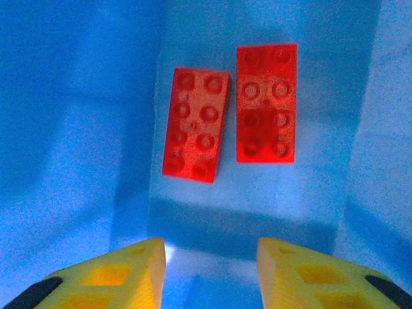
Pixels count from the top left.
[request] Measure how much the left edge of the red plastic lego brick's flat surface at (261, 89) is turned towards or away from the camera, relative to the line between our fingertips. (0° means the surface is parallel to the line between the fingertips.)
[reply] 10° away
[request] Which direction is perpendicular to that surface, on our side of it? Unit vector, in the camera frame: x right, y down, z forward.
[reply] x=-0.19, y=0.10, z=-0.98
